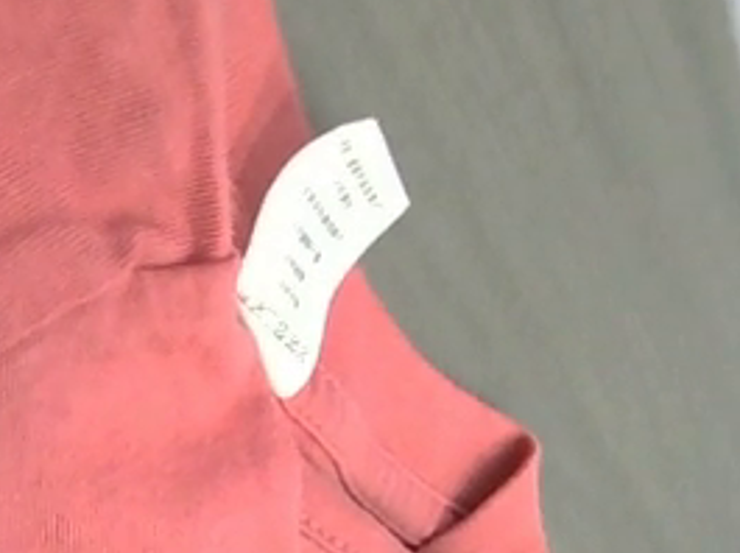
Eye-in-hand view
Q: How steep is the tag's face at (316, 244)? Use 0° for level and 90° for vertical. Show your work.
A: Normal (right, down, forward): (0.82, 0.11, -0.56)
Up: (0.80, 0.16, -0.57)
Result: 4 degrees
